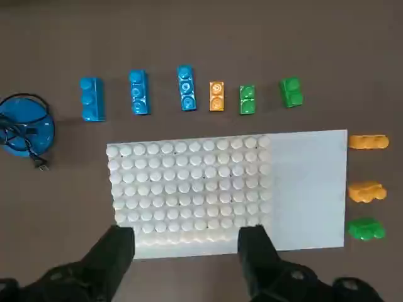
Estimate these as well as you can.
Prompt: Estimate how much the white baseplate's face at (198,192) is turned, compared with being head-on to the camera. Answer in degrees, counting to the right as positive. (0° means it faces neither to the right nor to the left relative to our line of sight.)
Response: -1

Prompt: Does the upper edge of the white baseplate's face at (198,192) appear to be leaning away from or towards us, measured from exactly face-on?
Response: Towards us.

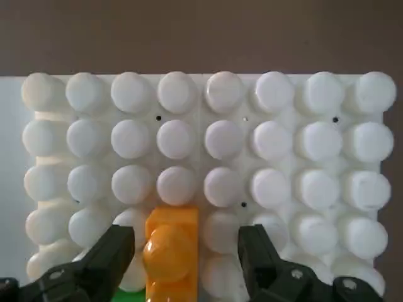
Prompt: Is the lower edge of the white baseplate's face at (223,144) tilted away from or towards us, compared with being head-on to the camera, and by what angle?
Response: Away from us by 1 degree.

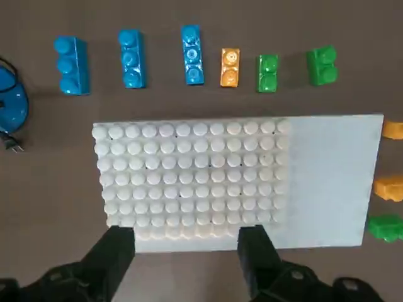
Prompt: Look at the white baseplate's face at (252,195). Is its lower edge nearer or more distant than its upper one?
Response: More distant.

